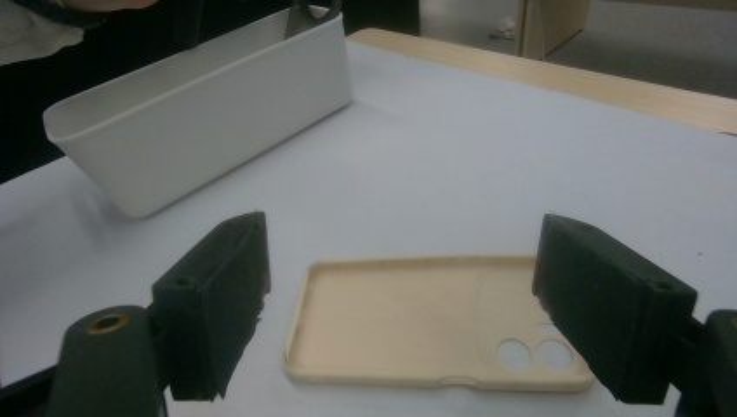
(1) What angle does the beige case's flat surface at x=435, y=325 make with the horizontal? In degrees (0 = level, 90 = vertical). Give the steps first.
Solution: Normal (right, down, forward): (-0.16, -0.71, -0.69)
Up: (-0.17, -0.71, -0.68)
Result: 0 degrees
